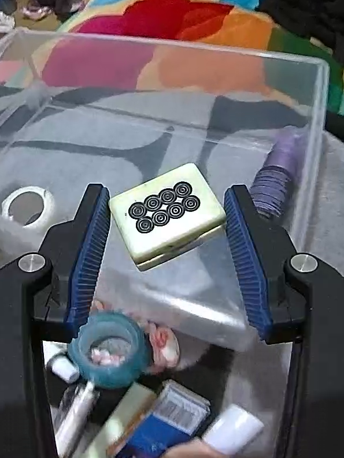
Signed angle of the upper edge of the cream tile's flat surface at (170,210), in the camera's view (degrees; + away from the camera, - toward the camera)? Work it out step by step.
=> Normal (right, down, forward): (-0.10, -0.36, -0.93)
Result: 24
